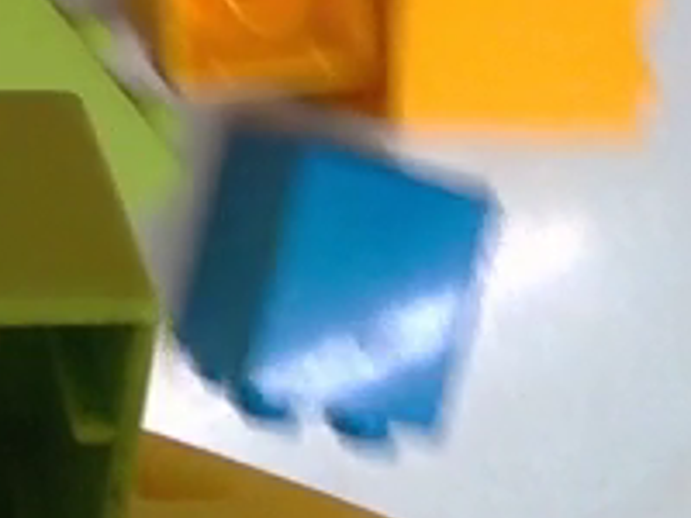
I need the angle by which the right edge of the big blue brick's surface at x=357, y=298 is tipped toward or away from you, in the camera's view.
27 degrees away from me

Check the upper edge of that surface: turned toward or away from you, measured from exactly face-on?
toward me

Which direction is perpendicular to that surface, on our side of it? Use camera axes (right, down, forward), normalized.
x=0.43, y=0.23, z=-0.87

